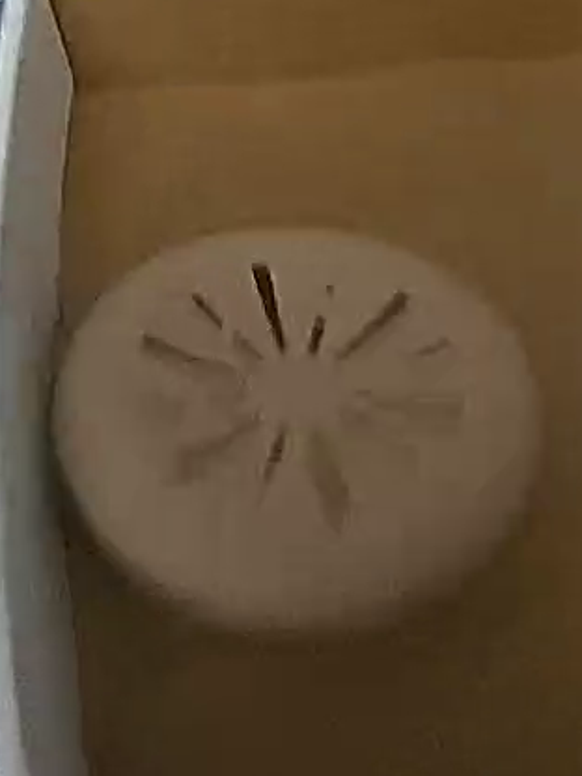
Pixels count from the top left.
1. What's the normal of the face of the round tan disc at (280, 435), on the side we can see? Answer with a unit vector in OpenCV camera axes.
[0.10, -0.46, -0.88]
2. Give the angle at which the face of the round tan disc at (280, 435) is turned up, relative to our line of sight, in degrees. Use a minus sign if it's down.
25
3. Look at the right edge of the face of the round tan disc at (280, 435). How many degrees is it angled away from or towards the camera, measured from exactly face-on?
6° away from the camera
